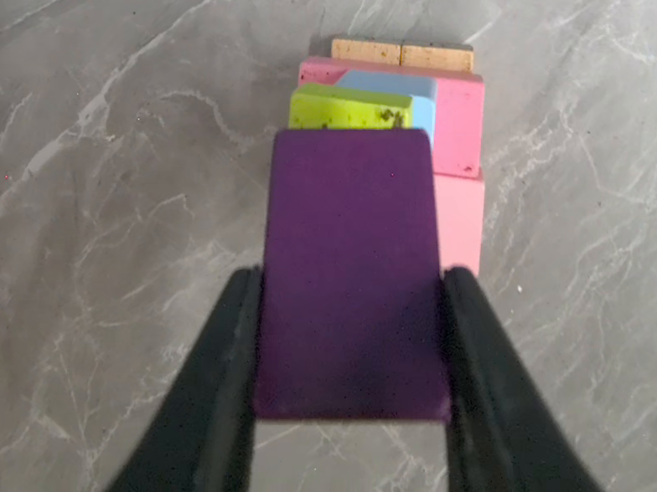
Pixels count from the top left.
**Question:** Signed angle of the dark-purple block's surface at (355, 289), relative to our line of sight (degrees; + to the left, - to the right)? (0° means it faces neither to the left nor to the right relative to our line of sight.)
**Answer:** 2

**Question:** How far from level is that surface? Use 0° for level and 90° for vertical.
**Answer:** 35 degrees

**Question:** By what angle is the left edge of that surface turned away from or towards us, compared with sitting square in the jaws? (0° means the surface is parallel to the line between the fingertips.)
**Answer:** away from us by 3 degrees

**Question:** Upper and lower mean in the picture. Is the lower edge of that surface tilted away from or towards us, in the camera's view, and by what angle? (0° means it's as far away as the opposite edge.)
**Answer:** towards us by 7 degrees

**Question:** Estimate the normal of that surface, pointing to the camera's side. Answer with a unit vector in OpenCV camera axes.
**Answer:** x=-0.08, y=-0.18, z=-0.98

